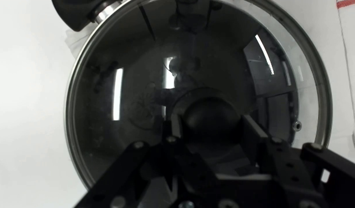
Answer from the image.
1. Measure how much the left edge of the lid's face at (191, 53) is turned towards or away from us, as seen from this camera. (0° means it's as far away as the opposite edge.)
towards by 7°
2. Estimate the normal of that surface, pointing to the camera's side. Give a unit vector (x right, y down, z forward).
[0.05, 0.09, -0.99]
